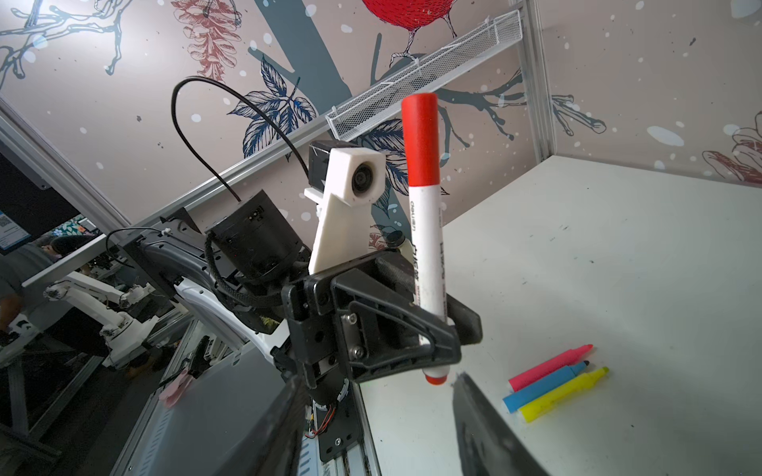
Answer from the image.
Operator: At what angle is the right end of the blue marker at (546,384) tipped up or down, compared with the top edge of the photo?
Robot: Up by 28 degrees.
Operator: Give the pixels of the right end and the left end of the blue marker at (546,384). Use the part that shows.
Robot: (589,362) and (506,405)
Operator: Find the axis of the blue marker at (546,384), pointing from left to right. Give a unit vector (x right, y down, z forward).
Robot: (0.89, -0.45, -0.02)
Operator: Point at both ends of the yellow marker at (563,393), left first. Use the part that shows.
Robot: (522,416) and (608,368)
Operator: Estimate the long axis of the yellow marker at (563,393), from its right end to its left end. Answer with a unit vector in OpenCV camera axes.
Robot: (-0.89, 0.46, 0.01)
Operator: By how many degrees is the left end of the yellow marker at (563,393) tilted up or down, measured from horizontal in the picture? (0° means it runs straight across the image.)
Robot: Down by 29 degrees.
